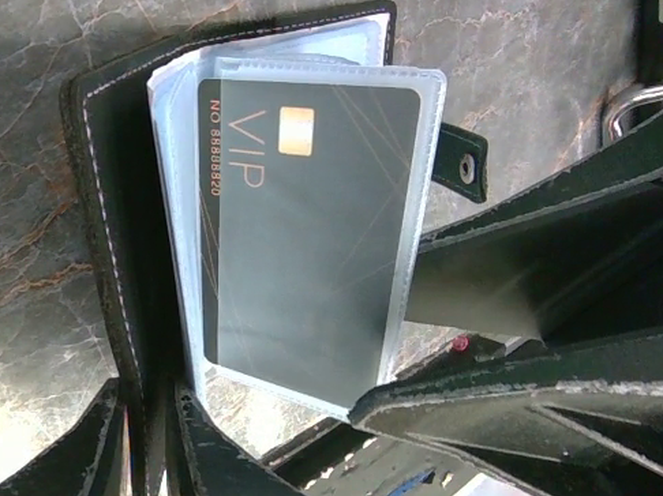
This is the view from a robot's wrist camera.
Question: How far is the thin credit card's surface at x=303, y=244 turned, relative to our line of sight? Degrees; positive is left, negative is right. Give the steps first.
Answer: Normal (right, down, forward): (-0.27, 0.30, -0.91)
Result: 19

